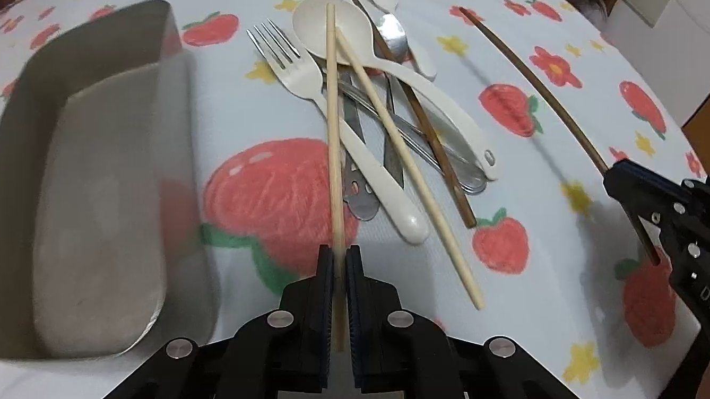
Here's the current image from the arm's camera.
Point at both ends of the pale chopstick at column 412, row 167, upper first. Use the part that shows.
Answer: column 335, row 30 and column 479, row 309
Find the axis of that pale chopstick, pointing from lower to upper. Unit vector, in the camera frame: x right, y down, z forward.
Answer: x=-0.38, y=-0.87, z=0.31
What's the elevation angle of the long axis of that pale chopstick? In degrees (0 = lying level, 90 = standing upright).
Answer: 5 degrees
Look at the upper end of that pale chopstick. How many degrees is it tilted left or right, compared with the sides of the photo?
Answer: Left by 27 degrees
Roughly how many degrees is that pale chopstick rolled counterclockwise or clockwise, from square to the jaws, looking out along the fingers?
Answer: Counterclockwise by 27 degrees
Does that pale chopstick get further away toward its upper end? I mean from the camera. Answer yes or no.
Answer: Yes
